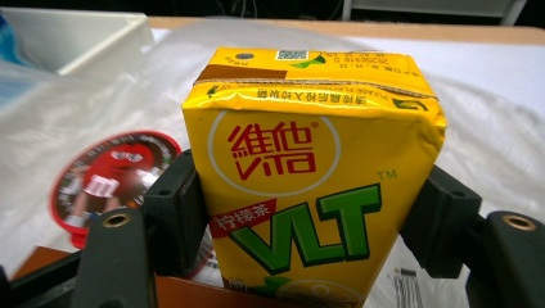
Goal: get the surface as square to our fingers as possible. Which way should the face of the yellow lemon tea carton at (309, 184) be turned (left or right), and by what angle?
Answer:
turn it right by 4 degrees
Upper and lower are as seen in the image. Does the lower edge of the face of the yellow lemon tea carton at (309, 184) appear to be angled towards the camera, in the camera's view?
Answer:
no
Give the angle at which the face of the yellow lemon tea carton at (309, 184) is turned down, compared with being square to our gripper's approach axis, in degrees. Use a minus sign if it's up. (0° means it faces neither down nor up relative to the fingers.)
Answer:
18
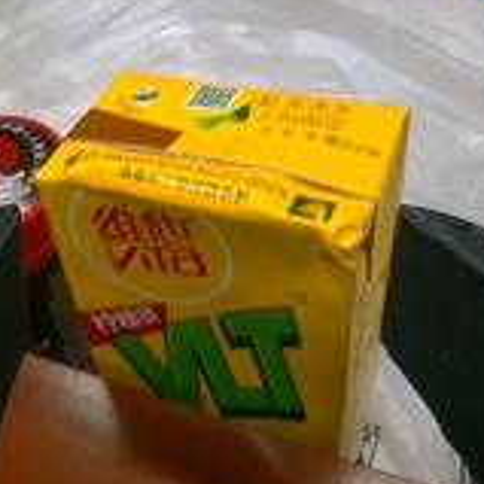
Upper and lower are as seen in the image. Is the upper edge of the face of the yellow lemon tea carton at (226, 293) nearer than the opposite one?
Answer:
yes
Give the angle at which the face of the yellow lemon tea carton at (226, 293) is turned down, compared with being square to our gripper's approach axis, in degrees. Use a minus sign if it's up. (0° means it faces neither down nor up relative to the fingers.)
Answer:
26
